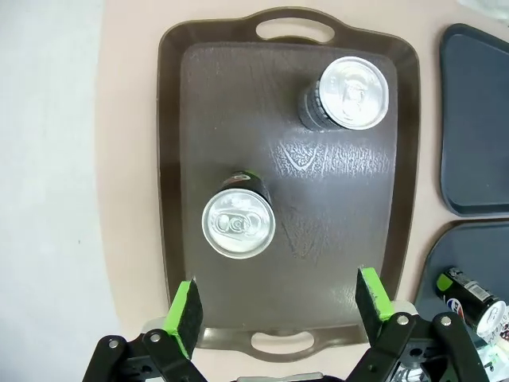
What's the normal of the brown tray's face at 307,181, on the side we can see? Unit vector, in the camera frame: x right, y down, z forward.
(0.01, 0.20, -0.98)
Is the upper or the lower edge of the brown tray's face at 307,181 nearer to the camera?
upper
